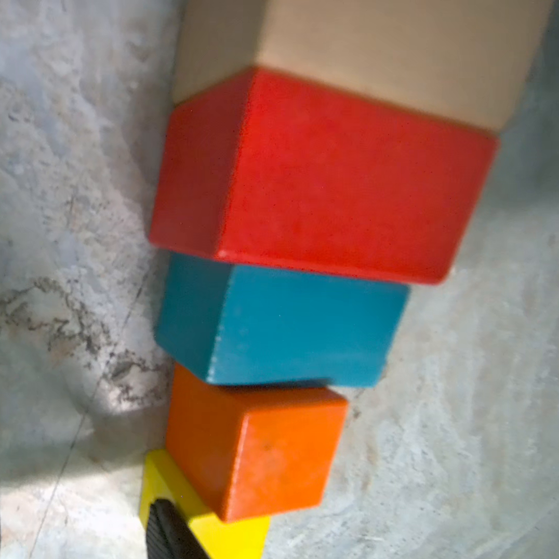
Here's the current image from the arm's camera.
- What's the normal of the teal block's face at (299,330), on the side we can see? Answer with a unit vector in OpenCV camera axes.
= (0.67, 0.22, -0.71)
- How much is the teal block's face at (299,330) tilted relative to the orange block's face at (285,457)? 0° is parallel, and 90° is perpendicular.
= 1 degree.
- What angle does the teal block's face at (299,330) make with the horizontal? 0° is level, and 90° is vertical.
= 0 degrees.
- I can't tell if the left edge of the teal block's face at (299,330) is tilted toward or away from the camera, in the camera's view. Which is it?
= Toward.
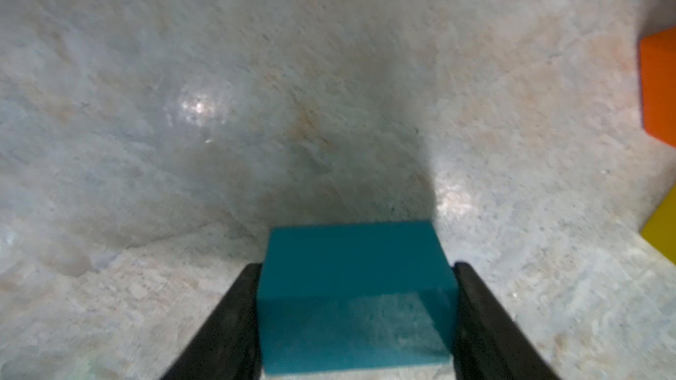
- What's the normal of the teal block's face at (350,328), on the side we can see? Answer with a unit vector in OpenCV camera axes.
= (0.02, 0.44, -0.90)
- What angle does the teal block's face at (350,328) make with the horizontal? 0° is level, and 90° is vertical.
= 8 degrees.
